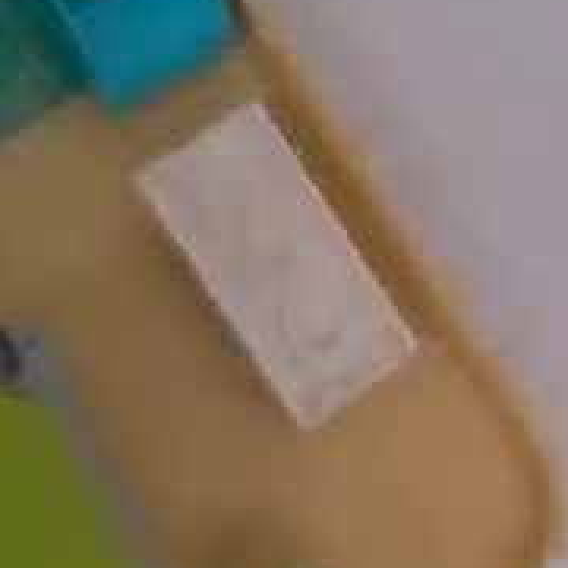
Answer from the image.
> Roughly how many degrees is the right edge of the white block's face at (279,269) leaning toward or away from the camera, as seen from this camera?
8° away
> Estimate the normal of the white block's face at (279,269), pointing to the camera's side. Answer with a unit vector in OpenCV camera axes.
x=0.14, y=-0.13, z=-0.98
